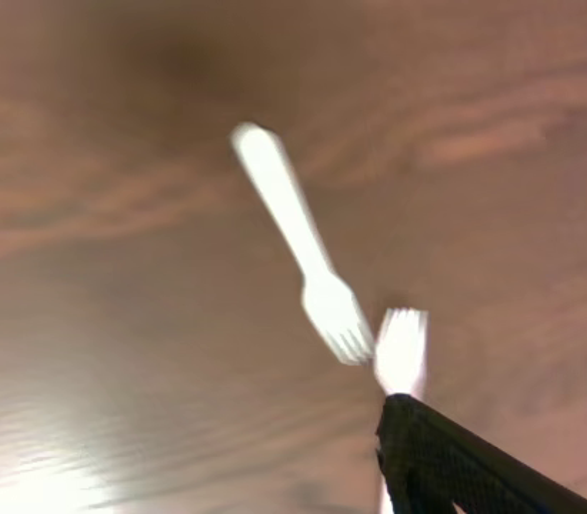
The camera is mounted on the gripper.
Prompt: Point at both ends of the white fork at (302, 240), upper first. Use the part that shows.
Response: (250, 120) and (357, 364)

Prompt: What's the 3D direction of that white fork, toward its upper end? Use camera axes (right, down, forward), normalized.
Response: [-0.39, -0.92, -0.09]

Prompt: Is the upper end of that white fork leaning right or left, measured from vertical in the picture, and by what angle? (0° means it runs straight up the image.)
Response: Left by 24 deg.

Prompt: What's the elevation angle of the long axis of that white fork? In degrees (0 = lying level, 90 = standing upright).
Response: 0 deg.

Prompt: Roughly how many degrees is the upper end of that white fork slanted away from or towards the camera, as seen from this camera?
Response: Towards by 4 deg.

